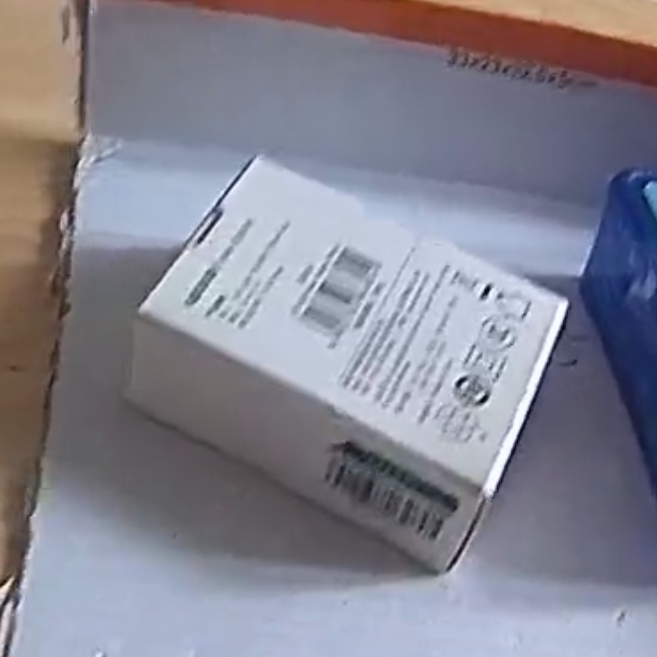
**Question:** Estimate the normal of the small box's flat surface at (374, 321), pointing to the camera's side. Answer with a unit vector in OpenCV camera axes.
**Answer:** x=0.19, y=-0.69, z=-0.69

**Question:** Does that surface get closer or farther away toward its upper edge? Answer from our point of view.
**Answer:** Farther away

